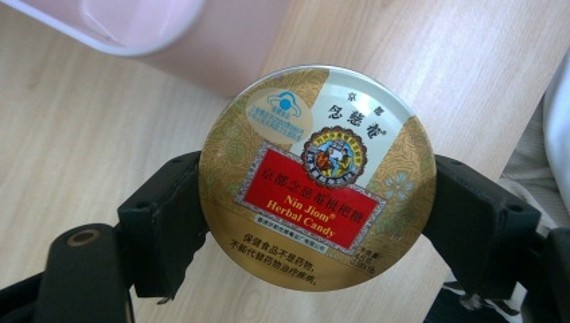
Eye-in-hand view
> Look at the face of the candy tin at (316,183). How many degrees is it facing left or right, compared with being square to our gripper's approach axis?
2 degrees left
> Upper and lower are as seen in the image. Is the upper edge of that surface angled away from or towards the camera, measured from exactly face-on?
towards the camera
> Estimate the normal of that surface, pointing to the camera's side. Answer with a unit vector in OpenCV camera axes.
(-0.03, 0.25, -0.97)
